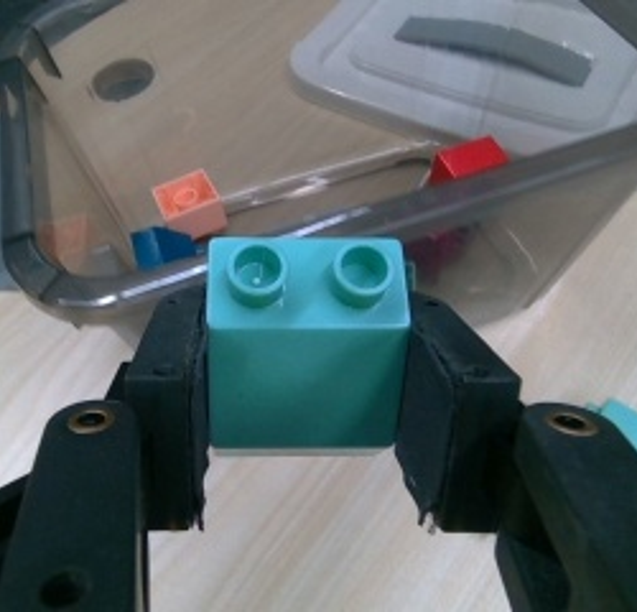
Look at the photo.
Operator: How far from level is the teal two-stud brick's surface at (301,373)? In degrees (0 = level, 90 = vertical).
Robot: 52 degrees
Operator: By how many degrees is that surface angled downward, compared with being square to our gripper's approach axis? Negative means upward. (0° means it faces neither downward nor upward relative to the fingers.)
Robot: 2
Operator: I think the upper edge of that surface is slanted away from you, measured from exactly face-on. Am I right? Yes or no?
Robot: no
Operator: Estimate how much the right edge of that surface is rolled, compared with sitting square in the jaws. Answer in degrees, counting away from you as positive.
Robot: -1
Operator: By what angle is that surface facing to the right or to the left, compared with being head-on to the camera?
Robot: 4 degrees right
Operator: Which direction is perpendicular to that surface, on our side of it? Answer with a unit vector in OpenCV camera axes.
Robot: [0.09, 0.34, -0.94]
